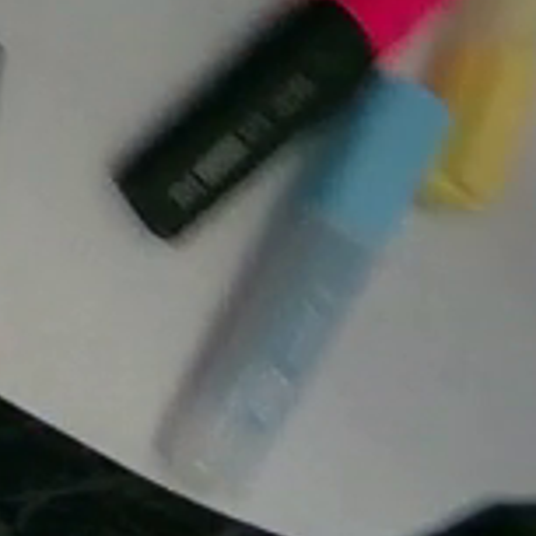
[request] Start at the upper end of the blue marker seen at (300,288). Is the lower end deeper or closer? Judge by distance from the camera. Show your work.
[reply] Ends: lower (190,484); upper (415,84)
Axis, upper to lower (right, down, forward): x=-0.46, y=0.87, z=-0.18
Result: closer
